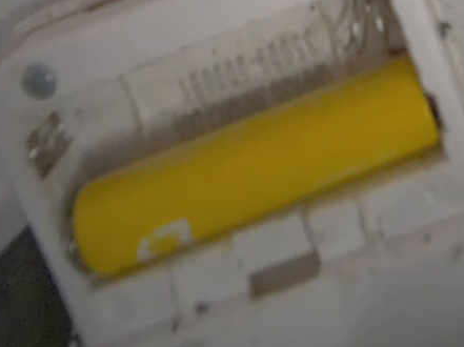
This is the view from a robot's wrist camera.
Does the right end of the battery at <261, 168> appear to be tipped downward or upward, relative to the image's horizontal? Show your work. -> Ends: right <429, 97>; left <75, 249>
Result: up
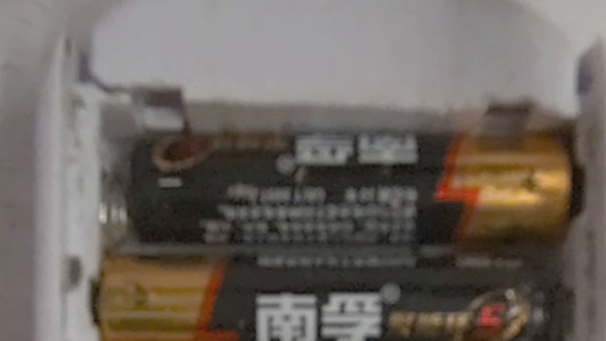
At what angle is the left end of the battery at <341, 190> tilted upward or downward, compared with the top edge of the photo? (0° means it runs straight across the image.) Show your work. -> Ends: left <112, 190>; right <579, 191>
Result: 0 deg
